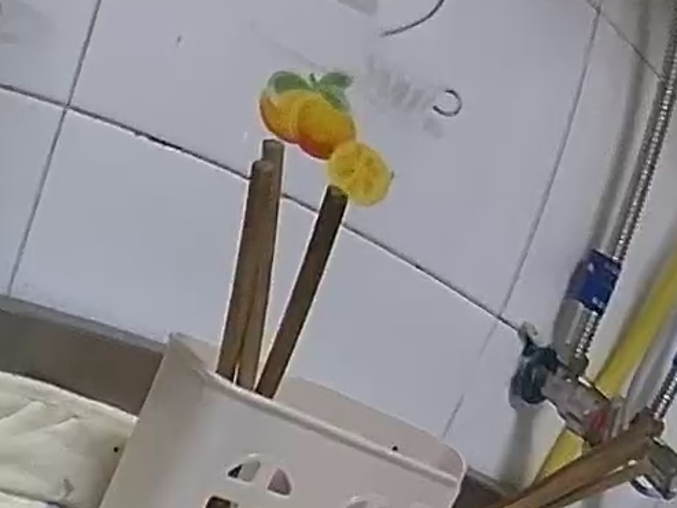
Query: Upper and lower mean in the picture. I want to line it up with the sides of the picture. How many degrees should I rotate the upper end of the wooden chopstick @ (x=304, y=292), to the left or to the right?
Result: turn it 20° to the left
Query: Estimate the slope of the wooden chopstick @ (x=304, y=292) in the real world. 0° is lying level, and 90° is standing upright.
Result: 65°
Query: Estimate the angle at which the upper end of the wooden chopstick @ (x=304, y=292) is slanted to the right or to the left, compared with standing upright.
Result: 3° to the left
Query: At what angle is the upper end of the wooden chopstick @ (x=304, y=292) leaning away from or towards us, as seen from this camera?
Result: 30° towards us
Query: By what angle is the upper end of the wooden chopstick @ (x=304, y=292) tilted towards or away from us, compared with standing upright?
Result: 24° towards us
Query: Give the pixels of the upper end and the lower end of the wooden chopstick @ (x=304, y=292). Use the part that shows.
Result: (x=339, y=189) and (x=264, y=394)
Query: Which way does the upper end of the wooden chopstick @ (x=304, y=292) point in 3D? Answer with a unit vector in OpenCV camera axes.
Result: [0.35, -0.83, -0.43]
